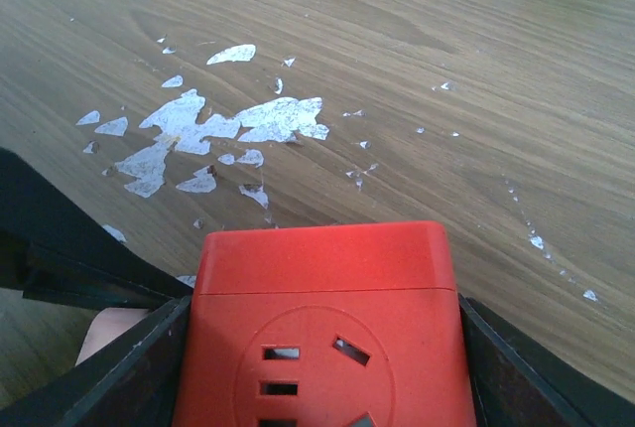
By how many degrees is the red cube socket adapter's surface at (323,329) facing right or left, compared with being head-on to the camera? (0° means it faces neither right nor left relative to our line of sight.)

8° left

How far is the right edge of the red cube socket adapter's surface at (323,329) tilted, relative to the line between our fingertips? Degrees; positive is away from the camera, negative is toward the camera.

-8

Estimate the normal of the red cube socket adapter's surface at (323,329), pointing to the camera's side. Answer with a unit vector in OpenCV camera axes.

x=-0.16, y=-0.39, z=-0.91

